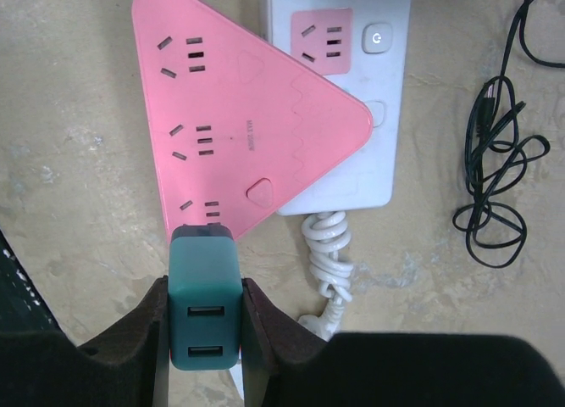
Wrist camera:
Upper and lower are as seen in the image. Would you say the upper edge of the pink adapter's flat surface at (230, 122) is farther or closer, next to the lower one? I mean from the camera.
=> Closer.
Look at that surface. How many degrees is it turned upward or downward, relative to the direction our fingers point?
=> Up by 24 degrees.
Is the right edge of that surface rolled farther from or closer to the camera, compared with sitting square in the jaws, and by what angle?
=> Closer by 1 degree.
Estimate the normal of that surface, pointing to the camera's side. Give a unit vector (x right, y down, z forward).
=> x=0.16, y=0.38, z=-0.91
